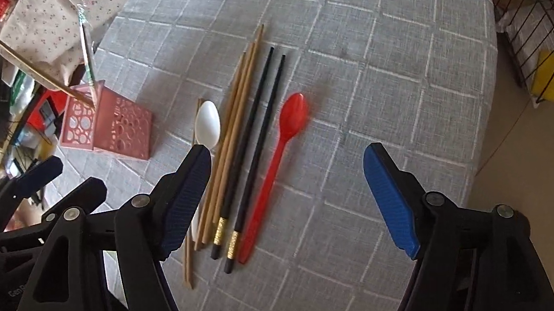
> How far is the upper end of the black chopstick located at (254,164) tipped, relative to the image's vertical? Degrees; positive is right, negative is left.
15
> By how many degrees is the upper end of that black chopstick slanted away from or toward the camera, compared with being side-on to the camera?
0°
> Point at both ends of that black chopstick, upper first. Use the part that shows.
(284,54) and (227,273)
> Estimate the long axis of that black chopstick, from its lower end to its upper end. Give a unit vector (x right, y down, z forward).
[0.24, -0.97, 0.06]
